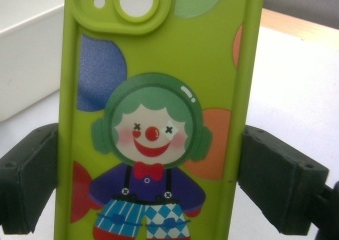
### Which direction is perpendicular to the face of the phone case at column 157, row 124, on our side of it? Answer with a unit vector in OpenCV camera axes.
x=0.14, y=0.15, z=-0.98

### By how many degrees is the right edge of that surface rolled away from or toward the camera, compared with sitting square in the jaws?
3° toward the camera

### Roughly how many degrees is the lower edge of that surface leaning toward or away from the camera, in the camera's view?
10° away from the camera

